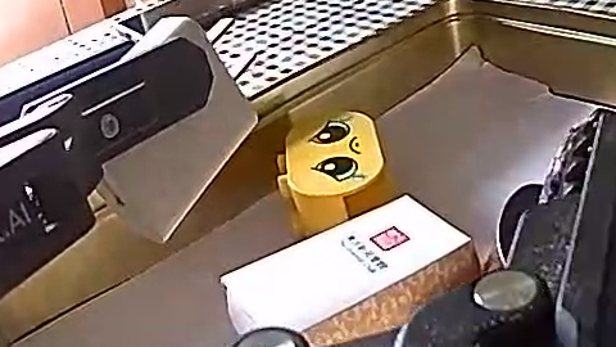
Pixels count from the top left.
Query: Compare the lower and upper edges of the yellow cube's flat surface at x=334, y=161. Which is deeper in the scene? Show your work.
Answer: Normal (right, down, forward): [-0.23, -0.82, -0.53]
Result: the upper edge
